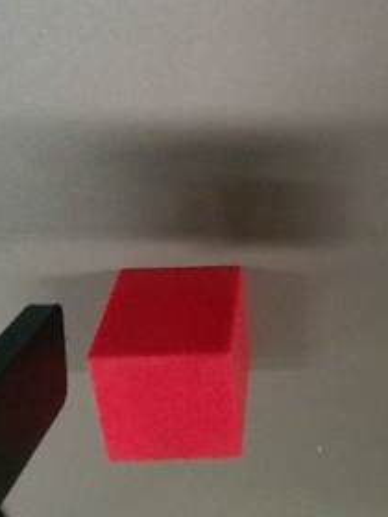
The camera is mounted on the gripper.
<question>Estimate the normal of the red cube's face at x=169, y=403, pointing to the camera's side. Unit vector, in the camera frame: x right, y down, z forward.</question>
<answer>x=-0.15, y=0.54, z=-0.83</answer>
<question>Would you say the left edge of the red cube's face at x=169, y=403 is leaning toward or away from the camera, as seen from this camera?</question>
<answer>away</answer>
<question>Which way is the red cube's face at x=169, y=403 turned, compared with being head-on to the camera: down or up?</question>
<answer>down</answer>
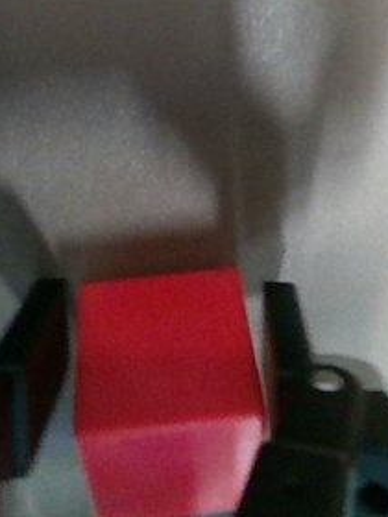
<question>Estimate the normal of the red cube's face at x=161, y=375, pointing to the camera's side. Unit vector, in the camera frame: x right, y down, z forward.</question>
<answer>x=-0.07, y=-0.71, z=-0.70</answer>
